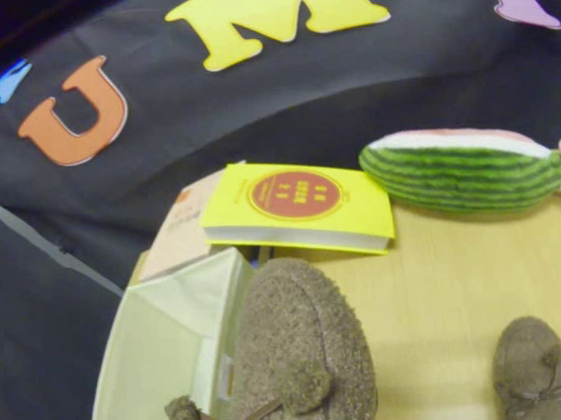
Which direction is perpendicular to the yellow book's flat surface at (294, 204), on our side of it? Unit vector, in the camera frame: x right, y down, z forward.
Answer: x=0.00, y=-0.77, z=-0.64
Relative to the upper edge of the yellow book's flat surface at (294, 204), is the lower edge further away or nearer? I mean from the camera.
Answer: nearer
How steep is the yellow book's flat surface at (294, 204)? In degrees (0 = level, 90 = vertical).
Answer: 27 degrees
